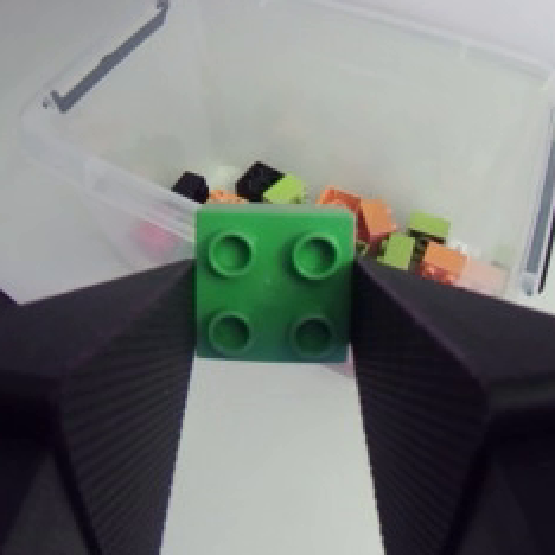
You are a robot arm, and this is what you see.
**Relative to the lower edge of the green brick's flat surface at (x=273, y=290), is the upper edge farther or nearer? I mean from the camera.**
Nearer.

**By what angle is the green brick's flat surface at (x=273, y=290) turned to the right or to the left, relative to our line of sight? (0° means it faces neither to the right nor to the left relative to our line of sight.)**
2° left.

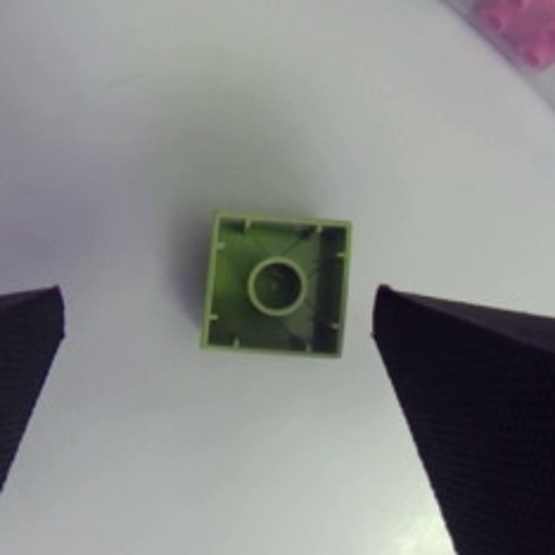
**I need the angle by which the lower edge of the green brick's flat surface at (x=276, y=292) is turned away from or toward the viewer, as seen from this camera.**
0°.

